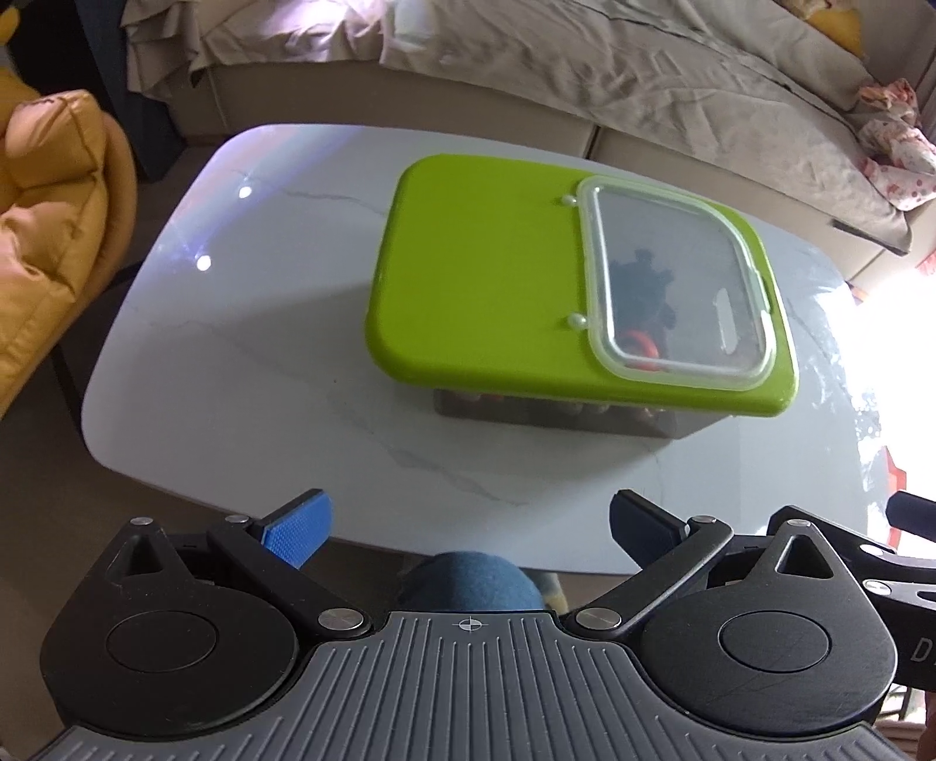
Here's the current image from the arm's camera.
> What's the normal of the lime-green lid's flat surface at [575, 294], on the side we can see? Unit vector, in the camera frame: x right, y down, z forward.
(0.06, -0.37, -0.93)
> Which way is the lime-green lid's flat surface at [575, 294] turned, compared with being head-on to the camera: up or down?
Up.
